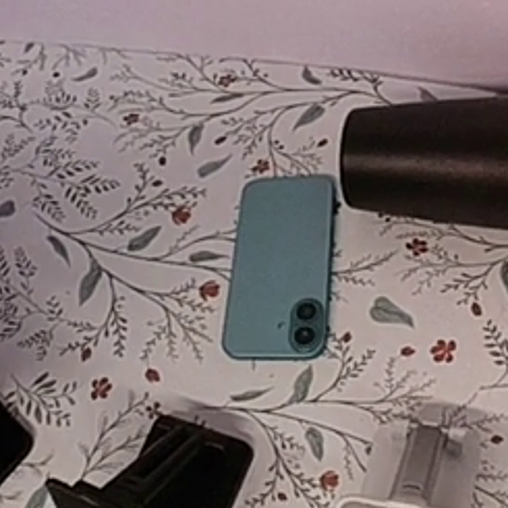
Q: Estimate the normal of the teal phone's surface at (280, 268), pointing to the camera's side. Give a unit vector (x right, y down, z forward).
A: (-0.25, -0.52, -0.82)
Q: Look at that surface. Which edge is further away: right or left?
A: Left.
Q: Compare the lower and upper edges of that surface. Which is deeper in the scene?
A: Upper.
